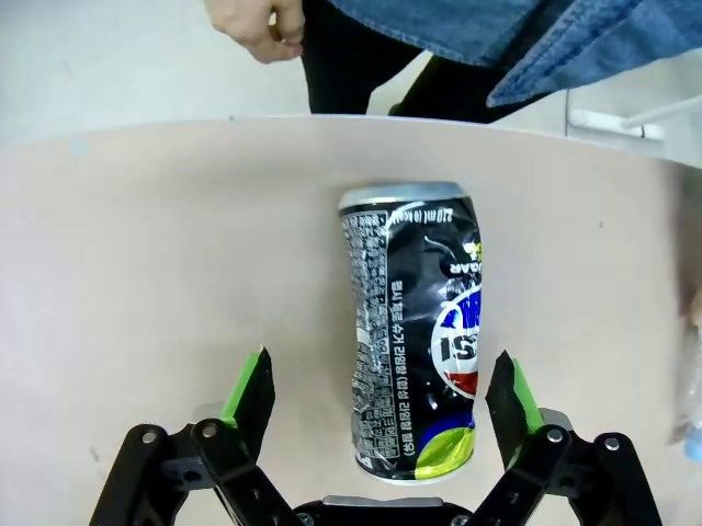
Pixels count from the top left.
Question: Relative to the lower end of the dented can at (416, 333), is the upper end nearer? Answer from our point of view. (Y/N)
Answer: Y

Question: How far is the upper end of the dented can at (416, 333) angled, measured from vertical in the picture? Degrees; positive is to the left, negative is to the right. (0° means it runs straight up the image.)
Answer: -1

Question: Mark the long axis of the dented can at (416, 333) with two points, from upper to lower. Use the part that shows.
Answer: (416, 182) and (409, 483)

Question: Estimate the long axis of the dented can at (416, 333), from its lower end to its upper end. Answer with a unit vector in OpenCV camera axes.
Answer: (-0.01, -1.00, -0.09)

